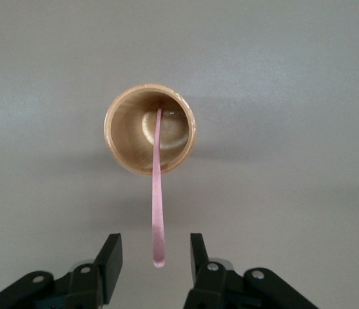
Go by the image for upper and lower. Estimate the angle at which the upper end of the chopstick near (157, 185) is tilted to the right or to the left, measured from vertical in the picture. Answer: to the left by 1 degree
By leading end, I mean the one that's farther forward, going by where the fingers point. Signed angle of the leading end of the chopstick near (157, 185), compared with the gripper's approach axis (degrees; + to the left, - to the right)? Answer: 3
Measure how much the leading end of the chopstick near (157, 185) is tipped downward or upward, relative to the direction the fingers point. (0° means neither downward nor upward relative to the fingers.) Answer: upward by 31 degrees
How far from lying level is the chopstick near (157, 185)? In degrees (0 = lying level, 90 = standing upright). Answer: 60 degrees
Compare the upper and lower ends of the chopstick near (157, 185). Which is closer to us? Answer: the lower end
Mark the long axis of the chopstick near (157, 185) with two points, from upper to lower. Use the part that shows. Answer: (156, 109) and (158, 267)
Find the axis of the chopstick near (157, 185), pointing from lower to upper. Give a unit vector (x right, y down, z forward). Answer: [-0.08, -0.61, 0.79]
